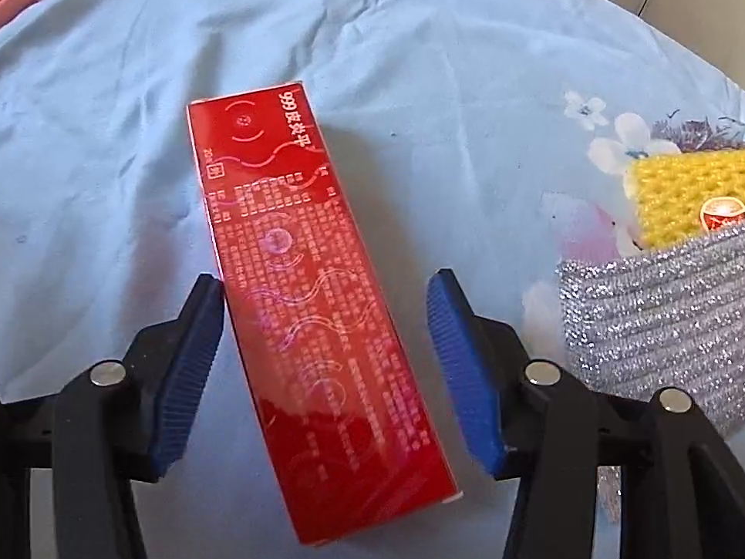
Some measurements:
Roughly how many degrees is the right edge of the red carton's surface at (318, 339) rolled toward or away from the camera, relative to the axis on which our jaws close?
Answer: 1 degree away
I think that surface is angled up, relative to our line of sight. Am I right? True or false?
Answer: true
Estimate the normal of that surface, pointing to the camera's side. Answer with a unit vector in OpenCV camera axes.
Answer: x=0.11, y=-0.35, z=-0.93
